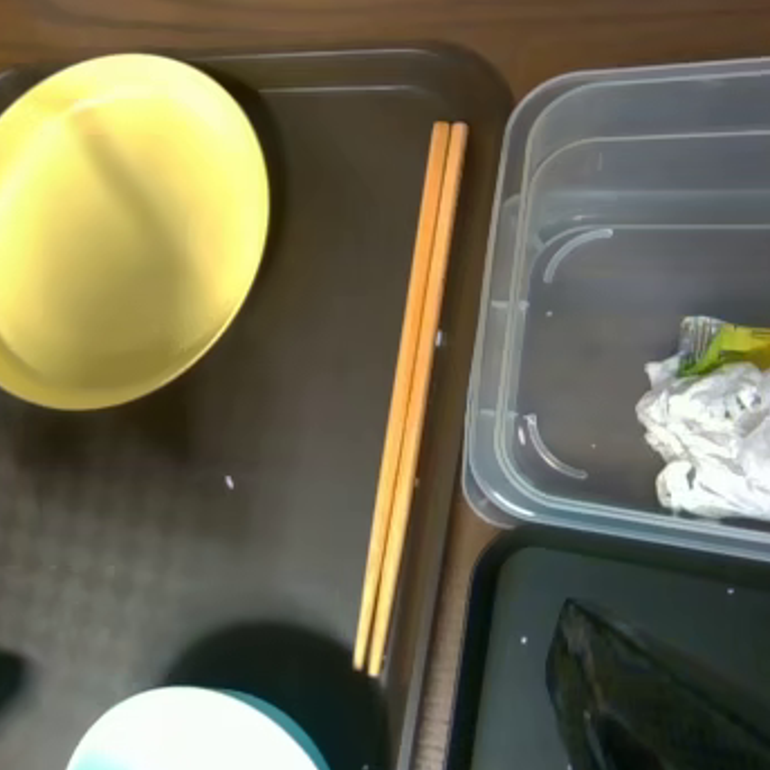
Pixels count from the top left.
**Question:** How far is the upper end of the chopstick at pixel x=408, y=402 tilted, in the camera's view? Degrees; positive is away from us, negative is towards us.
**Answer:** 8

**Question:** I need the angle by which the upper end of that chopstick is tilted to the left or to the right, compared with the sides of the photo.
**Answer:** 9 deg right

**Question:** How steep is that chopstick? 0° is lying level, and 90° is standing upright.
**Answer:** 0 deg

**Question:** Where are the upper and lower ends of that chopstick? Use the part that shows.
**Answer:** x=450, y=124 and x=365, y=674

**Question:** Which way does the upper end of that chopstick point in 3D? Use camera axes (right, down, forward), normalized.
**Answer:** (0.15, -0.98, 0.14)

